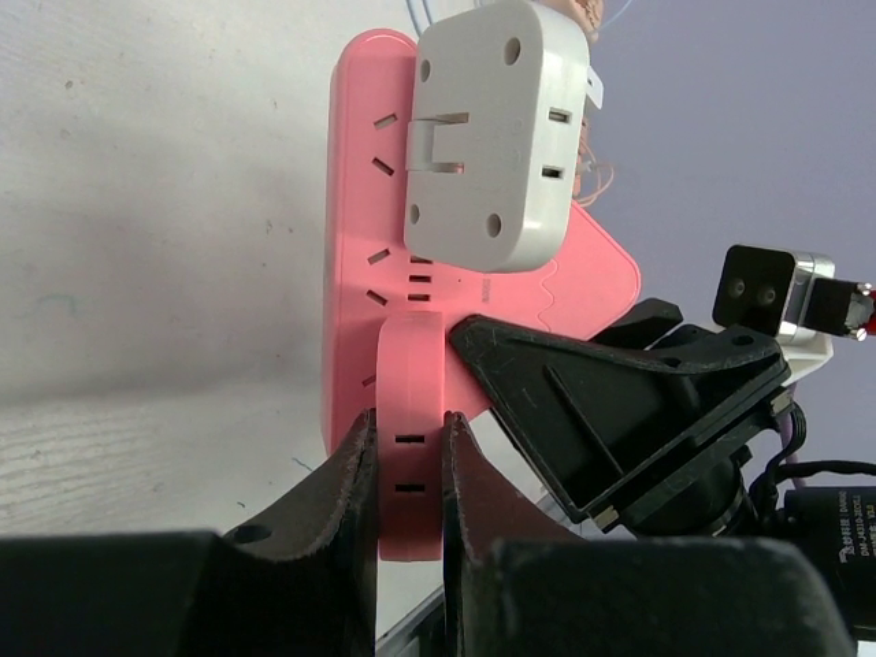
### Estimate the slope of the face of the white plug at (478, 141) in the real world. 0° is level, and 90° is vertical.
68 degrees.

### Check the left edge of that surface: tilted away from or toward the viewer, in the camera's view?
Away from the viewer.

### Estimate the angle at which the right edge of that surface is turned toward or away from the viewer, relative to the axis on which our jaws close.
Toward the viewer by 54 degrees.

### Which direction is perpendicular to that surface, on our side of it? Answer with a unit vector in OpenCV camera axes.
[-0.80, 0.04, -0.59]

